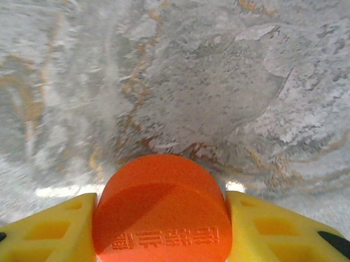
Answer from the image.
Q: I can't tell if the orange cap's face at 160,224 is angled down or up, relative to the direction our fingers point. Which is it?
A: Up
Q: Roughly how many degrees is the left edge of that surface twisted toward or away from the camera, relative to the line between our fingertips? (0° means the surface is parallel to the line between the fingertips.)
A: 1° away from the camera
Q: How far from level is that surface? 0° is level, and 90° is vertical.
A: 3°
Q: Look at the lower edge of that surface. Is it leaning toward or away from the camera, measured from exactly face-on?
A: Away from the camera
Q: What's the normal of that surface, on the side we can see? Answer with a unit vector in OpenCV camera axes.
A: [0.05, 0.35, -0.93]
